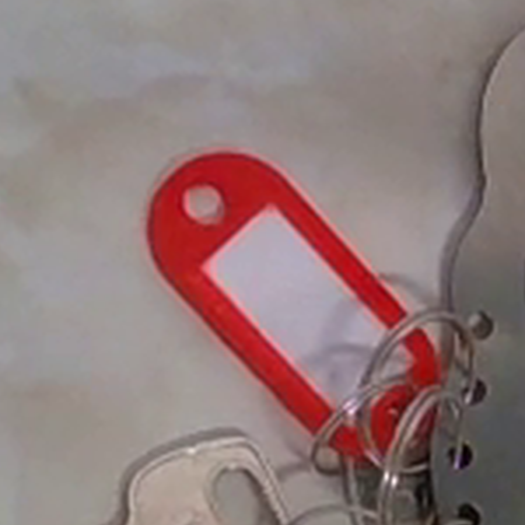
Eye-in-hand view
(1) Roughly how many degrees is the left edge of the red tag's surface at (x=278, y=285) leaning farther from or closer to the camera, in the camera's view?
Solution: 21 degrees closer
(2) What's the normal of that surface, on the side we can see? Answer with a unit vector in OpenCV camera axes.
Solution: [0.35, -0.20, -0.92]
